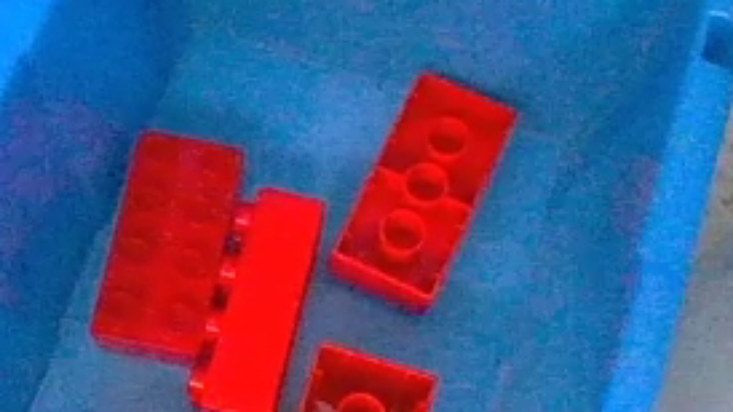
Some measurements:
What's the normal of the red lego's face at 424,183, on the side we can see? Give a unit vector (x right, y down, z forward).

(0.05, -0.29, -0.96)

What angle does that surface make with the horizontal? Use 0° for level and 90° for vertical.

4°

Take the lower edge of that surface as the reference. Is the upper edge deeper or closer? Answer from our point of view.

deeper

